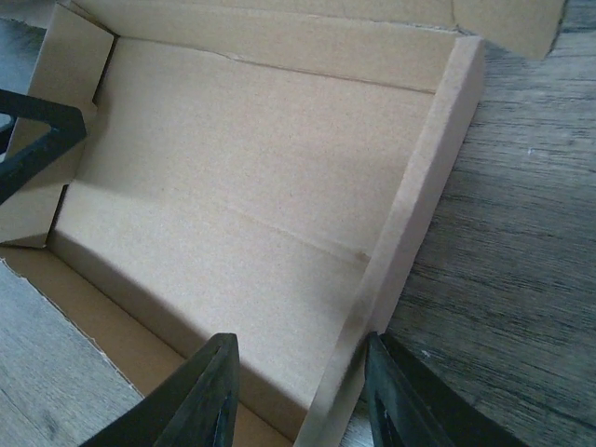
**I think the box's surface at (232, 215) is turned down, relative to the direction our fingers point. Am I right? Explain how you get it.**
Normal (right, down, forward): (-0.48, -0.11, -0.87)
Fingers: (0.01, -0.42, 0.91)
Result: no

